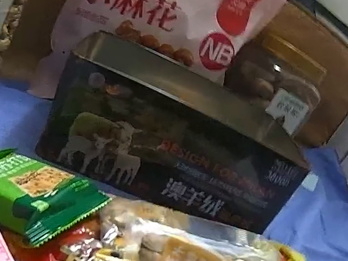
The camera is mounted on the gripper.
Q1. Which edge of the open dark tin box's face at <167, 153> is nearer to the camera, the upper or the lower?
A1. Upper

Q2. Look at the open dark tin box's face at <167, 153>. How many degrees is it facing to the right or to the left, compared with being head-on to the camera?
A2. Right by 1 degree

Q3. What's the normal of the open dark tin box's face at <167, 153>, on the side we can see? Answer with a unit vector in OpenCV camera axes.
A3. x=0.03, y=0.38, z=-0.93

